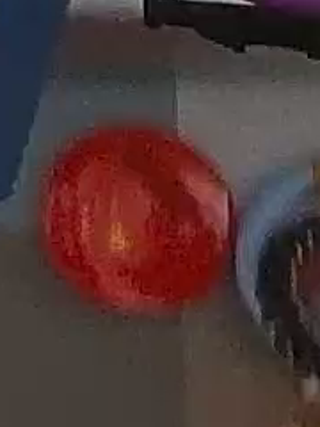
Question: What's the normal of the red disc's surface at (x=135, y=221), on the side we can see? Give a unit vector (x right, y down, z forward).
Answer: [0.33, -0.11, -0.94]

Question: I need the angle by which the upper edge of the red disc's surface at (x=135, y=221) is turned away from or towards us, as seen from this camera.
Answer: Away by 6°.

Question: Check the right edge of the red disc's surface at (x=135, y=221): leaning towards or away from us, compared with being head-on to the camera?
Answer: Away.

